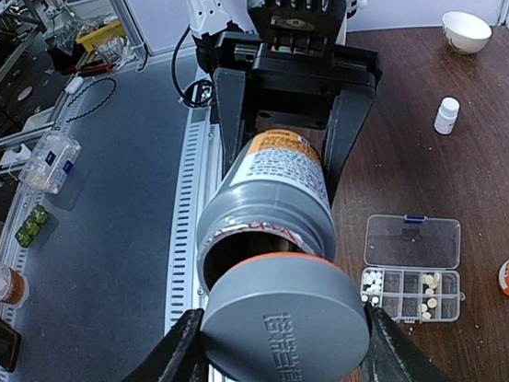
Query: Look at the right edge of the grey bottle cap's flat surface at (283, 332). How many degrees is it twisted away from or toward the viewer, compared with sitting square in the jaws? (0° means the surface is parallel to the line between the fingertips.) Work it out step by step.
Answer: Normal (right, down, forward): [-0.09, 0.33, -0.94]
Line between the fingertips: [1.00, -0.01, -0.09]
Result: 0 degrees.
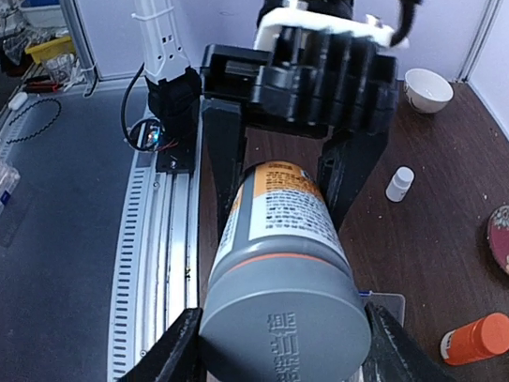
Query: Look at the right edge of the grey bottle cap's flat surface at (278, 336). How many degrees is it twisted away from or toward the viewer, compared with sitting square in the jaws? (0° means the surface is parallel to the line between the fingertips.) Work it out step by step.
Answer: Normal (right, down, forward): [-0.01, 0.22, -0.98]
Line between the fingertips: [1.00, -0.01, -0.09]
Result: 5 degrees away.
